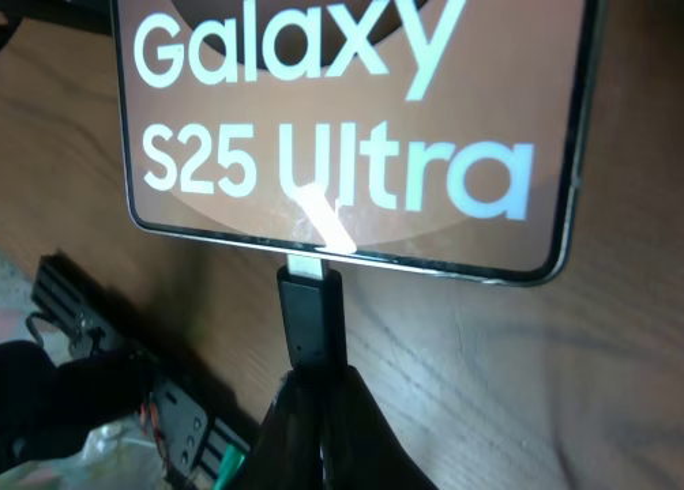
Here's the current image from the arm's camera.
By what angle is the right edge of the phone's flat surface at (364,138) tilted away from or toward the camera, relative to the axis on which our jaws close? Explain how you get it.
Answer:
Normal (right, down, forward): (-0.34, 0.25, -0.90)
Line between the fingertips: (1.00, 0.01, 0.07)
Result: 24° toward.
